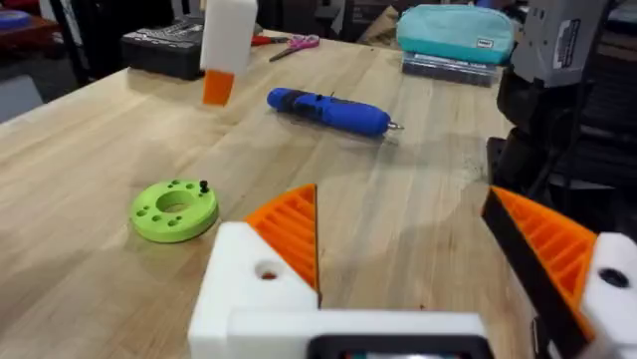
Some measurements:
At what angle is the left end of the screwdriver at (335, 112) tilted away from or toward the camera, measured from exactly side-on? 21 deg away.
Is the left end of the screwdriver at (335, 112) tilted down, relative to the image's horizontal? No.
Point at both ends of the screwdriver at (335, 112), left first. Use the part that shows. (267, 95) and (402, 130)
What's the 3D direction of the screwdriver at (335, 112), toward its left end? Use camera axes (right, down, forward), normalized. (-0.89, -0.30, 0.34)
